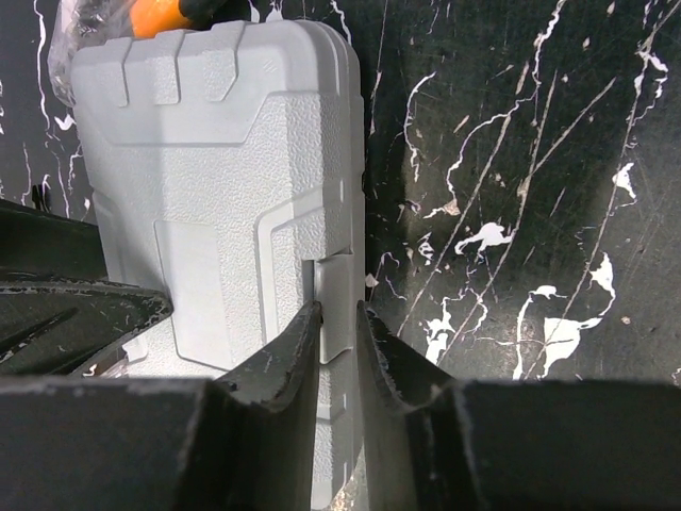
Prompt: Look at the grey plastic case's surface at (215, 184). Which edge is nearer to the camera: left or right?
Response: Right

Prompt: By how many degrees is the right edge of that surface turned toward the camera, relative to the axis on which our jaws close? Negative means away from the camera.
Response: 23

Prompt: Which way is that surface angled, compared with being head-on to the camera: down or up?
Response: Down

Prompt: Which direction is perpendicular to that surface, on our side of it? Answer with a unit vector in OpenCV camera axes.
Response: (-0.41, 0.29, -0.87)

